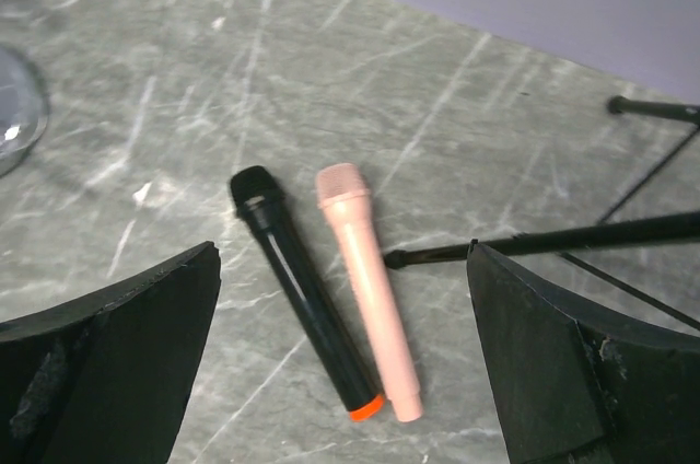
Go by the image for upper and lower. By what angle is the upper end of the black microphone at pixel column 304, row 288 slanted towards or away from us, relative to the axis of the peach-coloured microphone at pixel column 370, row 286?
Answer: 2° away from us
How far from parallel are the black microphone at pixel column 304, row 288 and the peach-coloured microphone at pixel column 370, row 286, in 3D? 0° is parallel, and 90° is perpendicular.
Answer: 11°
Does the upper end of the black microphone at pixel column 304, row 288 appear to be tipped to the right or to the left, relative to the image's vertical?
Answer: to the left
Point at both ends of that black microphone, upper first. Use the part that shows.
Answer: column 244, row 169 and column 370, row 416
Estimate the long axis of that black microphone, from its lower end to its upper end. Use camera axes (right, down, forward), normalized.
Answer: [-0.46, -0.89, 0.00]
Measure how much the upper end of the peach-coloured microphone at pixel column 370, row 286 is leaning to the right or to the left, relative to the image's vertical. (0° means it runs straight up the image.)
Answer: 16° to the left
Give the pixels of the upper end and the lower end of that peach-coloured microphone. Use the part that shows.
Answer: column 335, row 165 and column 410, row 421
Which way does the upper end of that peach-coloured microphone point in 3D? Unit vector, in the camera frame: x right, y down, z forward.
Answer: [-0.28, -0.96, -0.01]
